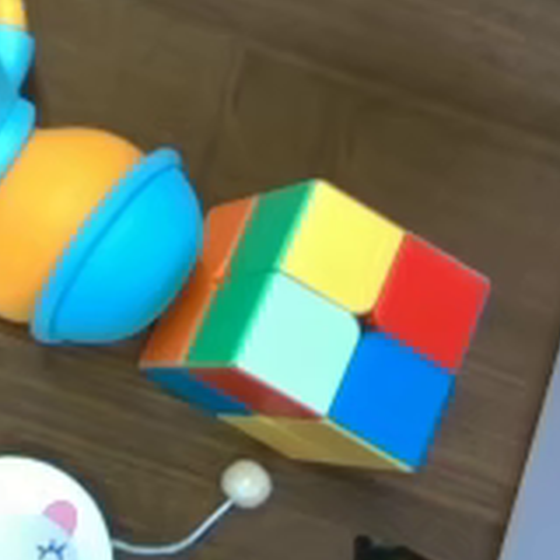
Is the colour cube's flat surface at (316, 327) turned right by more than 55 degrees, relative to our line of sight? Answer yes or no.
no
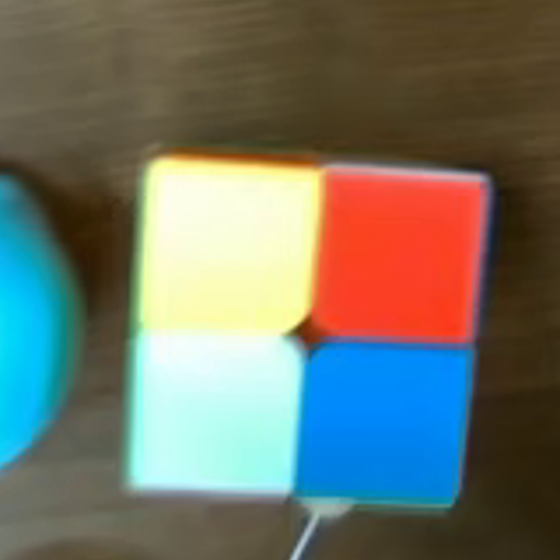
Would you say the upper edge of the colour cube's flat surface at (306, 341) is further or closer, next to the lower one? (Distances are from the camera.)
closer
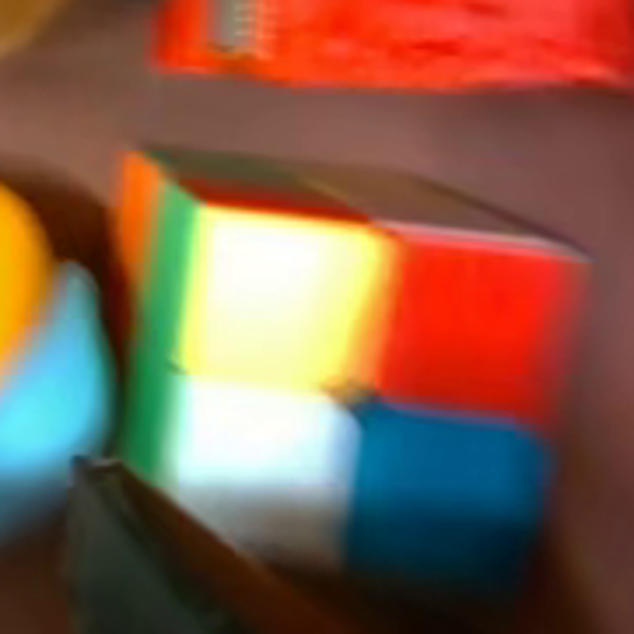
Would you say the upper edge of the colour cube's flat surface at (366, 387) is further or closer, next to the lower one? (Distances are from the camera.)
closer
